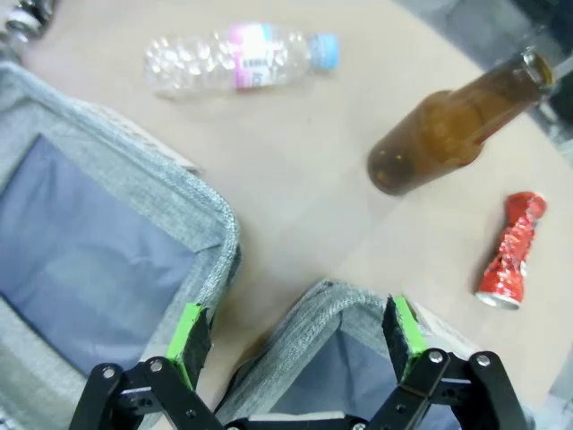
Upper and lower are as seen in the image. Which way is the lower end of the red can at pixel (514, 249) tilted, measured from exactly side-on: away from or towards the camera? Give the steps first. Ends: lower (493, 306); upper (529, 191)
Axis, upper to lower (right, down, forward): x=-0.48, y=0.86, z=-0.16
Result: towards
